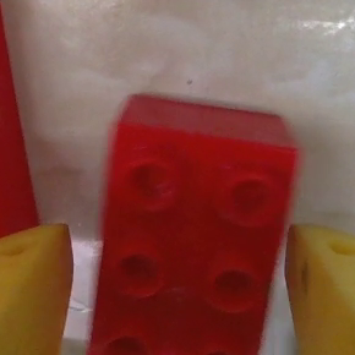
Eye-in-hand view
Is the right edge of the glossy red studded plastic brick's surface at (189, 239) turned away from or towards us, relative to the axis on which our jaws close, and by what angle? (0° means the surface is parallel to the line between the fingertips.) towards us by 4 deg
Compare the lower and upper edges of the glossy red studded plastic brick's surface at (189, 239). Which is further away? the lower edge
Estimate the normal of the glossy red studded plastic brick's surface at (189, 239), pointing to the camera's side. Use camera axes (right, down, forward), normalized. (-0.06, 0.38, -0.93)
